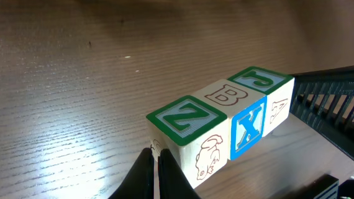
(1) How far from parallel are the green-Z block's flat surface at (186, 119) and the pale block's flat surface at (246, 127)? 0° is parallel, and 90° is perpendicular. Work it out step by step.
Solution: Normal (right, down, forward): (-0.06, -0.82, -0.56)
Other normal: (0.61, 0.29, -0.74)
Result: 82 deg.
